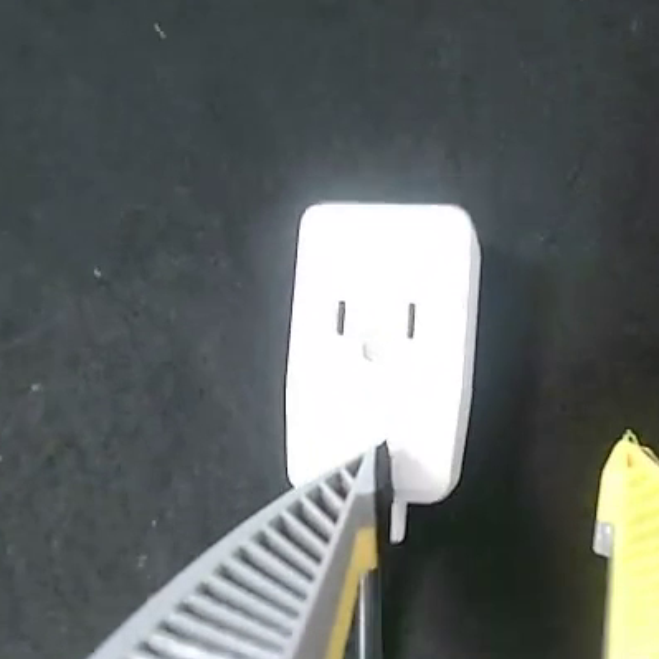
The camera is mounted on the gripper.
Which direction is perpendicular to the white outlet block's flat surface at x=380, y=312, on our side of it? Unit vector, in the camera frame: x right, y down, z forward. [-0.29, -0.22, -0.93]
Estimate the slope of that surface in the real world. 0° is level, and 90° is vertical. 1 degree
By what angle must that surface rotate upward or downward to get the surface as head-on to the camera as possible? turn it downward by 15 degrees
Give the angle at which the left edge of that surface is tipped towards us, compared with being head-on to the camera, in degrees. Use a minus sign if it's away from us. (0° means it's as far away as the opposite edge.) -13
